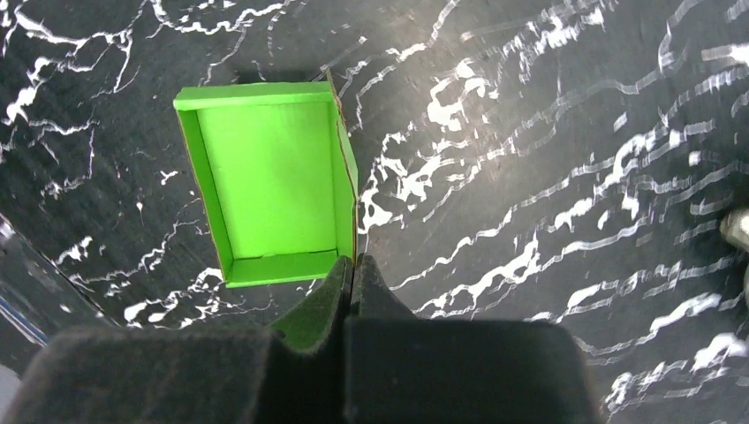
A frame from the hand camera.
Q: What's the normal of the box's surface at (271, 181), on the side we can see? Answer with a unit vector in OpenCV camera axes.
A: (0.20, 0.55, -0.81)
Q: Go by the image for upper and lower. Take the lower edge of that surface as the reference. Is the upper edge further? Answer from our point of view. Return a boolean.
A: false
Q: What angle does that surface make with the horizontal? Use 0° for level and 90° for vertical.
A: 18 degrees
